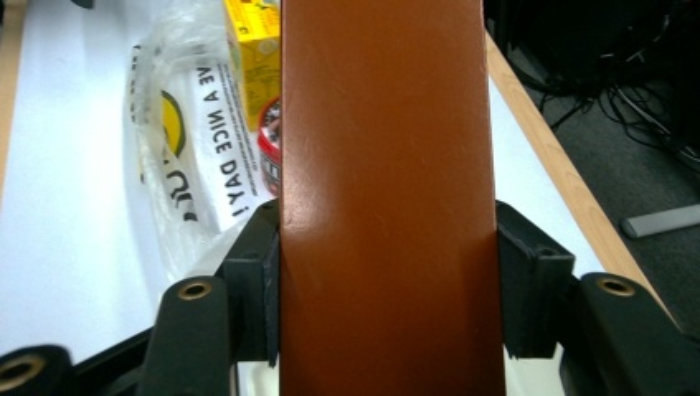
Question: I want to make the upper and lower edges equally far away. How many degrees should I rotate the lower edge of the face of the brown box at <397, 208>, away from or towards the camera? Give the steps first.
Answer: Normal (right, down, forward): [0.03, -0.08, -1.00]
Result: Turn it 3 degrees away from the camera.

